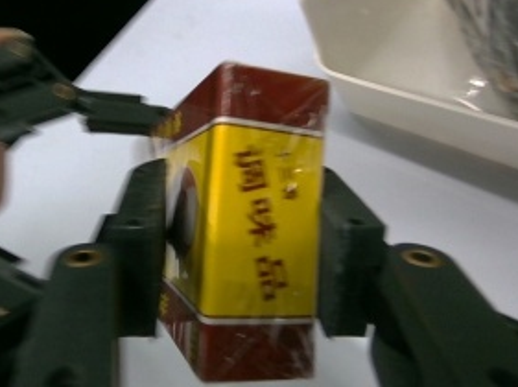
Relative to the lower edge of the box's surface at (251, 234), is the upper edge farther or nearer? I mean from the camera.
nearer
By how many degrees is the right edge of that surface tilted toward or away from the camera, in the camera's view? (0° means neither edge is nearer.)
19° away from the camera
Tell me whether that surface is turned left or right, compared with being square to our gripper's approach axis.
right
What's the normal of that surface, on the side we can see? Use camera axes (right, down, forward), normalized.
x=0.35, y=0.07, z=-0.94
